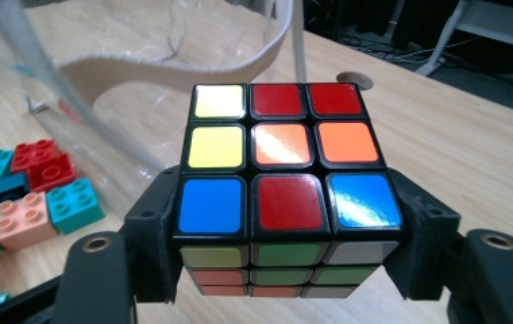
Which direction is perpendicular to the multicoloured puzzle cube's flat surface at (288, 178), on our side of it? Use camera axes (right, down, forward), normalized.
(0.00, -0.58, -0.82)
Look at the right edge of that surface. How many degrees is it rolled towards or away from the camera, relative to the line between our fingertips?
Towards the camera by 1°
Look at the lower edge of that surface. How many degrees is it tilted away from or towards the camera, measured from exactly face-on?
Towards the camera by 32°
